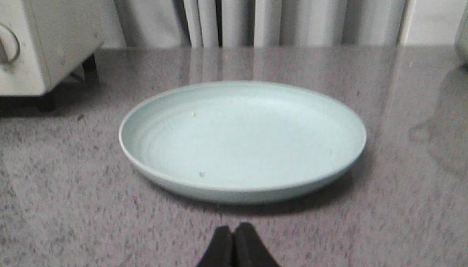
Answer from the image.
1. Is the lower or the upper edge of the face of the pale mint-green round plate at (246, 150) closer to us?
the lower edge
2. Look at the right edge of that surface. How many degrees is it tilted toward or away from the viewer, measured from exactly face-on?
2 degrees away from the viewer
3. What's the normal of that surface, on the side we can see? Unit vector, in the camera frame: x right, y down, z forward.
[0.00, -0.88, -0.47]
